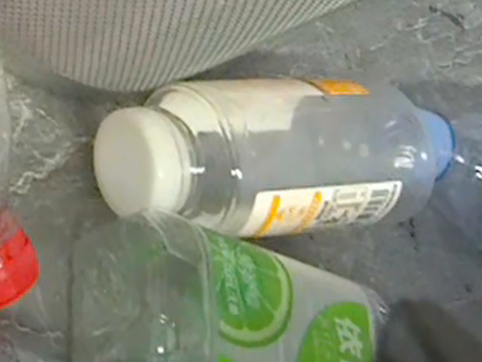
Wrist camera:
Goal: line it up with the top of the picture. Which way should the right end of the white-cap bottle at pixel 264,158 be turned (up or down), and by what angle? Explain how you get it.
Ends: right 454,148; left 94,167
Result: turn it down by 3 deg

